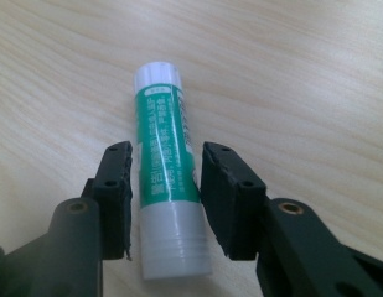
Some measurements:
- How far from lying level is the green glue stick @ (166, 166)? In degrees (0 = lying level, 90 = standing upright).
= 1°
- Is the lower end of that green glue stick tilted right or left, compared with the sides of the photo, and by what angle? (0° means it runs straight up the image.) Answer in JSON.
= {"direction": "right", "degrees": 6}
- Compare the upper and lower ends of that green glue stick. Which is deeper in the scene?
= the upper end
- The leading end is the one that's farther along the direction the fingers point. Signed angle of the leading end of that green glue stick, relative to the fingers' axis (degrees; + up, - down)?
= 44
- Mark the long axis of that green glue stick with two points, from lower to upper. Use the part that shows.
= (178, 277) and (154, 62)
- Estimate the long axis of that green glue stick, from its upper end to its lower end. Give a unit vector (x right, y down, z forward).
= x=0.14, y=0.88, z=-0.44
